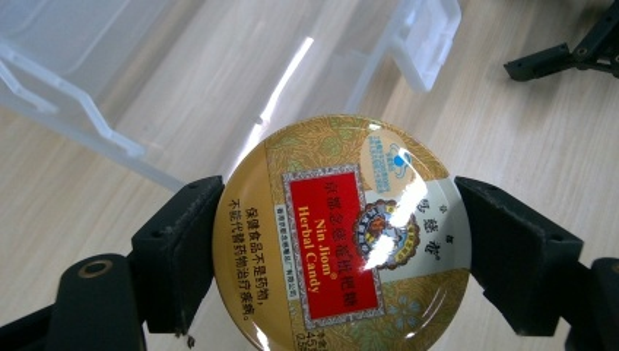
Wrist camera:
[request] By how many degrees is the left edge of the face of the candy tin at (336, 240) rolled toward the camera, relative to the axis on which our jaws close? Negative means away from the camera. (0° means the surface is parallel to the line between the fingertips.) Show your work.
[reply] Normal (right, down, forward): [0.02, -0.12, -0.99]
Line between the fingertips: [1.00, 0.00, 0.00]
Result: 1
